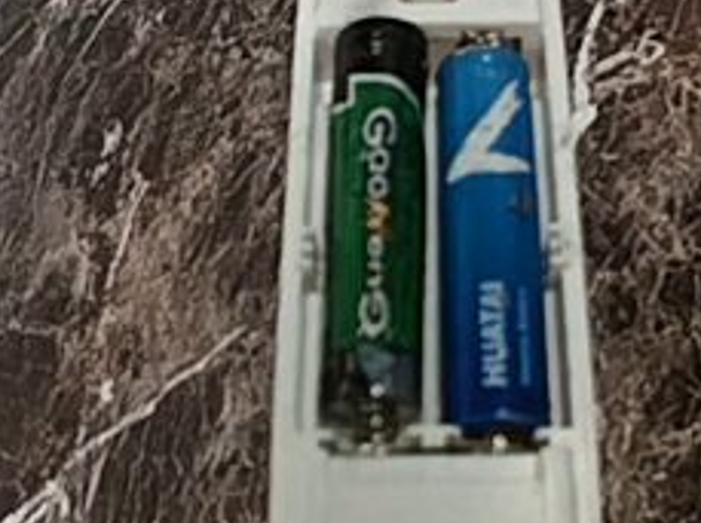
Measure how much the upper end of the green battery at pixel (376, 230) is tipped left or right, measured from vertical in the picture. Right by 1°
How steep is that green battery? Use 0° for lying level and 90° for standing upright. 1°
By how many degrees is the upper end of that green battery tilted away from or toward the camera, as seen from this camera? Away from the camera by 30°
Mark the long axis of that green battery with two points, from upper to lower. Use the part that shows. (382, 19) and (372, 442)
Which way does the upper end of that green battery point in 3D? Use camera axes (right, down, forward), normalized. x=0.03, y=-0.89, z=0.46
